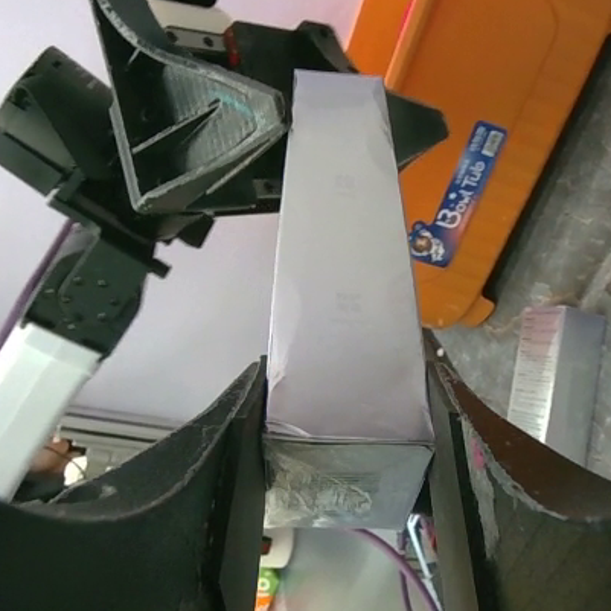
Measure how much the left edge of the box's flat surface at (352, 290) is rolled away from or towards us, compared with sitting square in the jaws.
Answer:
4° towards us
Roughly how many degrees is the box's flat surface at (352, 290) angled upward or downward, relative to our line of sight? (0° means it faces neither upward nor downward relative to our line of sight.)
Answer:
46° upward
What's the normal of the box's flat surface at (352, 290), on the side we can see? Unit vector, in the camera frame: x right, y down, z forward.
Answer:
x=0.01, y=-0.70, z=-0.71
